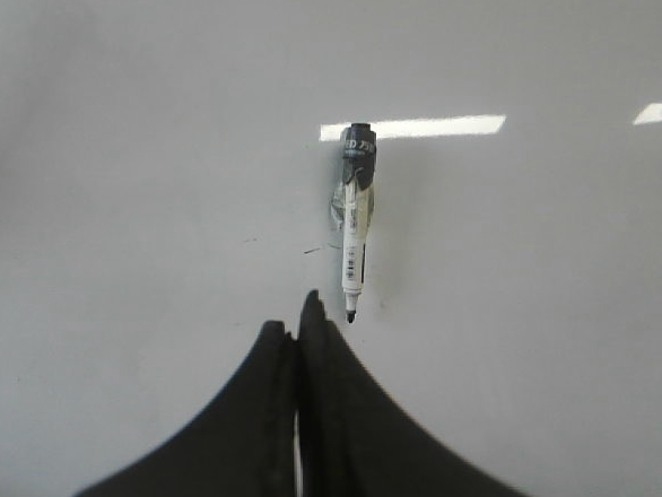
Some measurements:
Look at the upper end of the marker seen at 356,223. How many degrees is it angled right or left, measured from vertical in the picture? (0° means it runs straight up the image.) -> right by 3 deg
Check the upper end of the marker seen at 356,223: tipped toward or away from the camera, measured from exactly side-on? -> toward
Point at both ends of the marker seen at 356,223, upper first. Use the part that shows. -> 361,123 and 350,322
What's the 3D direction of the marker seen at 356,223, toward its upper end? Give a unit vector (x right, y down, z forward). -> x=0.04, y=-0.96, z=-0.26
